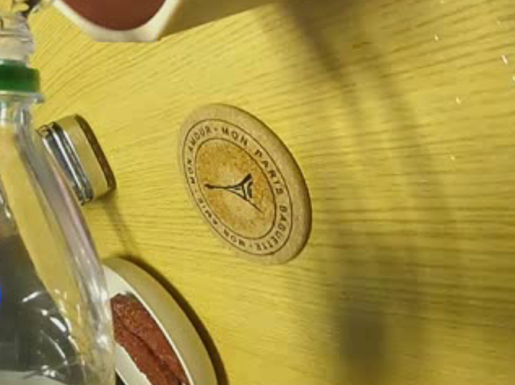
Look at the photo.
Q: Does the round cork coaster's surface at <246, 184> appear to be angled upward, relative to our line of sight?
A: No.
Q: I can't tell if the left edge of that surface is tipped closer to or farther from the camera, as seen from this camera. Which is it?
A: Farther.
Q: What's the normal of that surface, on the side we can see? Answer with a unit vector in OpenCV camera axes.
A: [-0.70, 0.38, -0.60]
